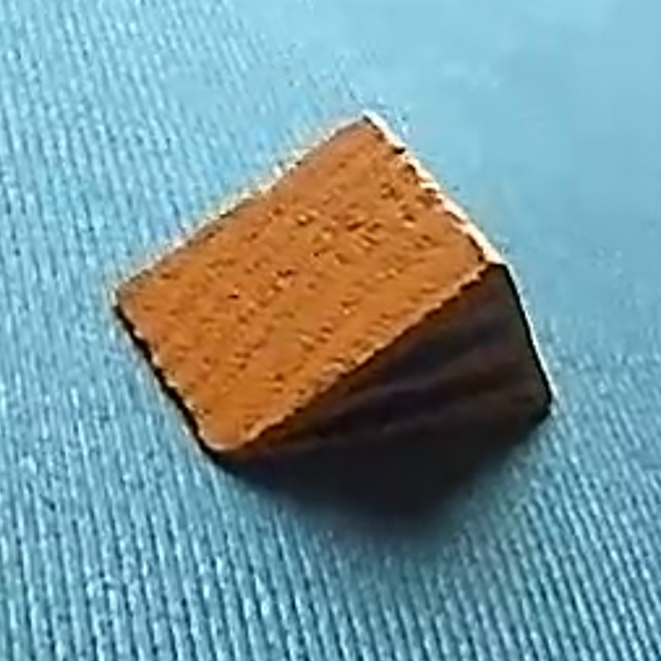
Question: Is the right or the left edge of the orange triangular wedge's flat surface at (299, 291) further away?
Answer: the left edge

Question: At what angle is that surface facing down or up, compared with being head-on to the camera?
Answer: 29 degrees up

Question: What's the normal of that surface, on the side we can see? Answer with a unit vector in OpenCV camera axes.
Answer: (-0.27, -0.44, -0.86)

